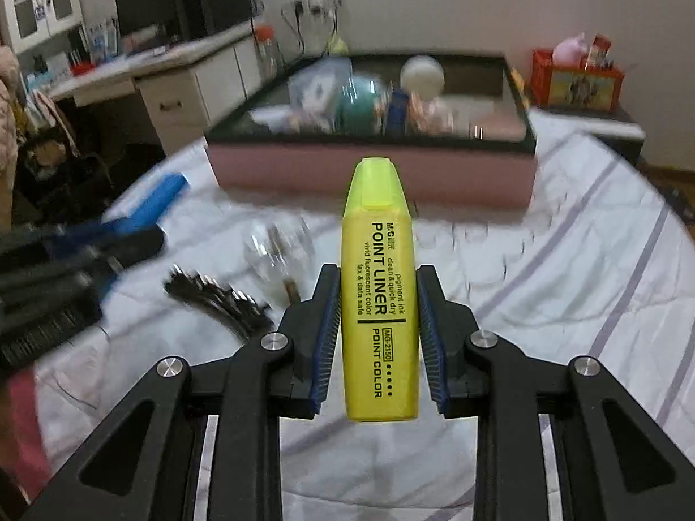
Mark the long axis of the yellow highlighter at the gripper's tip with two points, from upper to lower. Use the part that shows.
x=375, y=157 and x=383, y=422
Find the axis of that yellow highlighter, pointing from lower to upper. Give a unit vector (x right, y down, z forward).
x=0.02, y=-0.89, z=0.45
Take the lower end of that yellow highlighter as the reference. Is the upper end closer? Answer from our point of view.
no
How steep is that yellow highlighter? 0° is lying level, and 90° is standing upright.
14°
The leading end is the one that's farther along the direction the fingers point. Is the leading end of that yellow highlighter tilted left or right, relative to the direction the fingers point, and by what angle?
2° left
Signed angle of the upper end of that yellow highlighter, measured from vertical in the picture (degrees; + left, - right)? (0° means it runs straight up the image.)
2
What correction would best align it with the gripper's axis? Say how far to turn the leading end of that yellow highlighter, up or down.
turn it 36° down
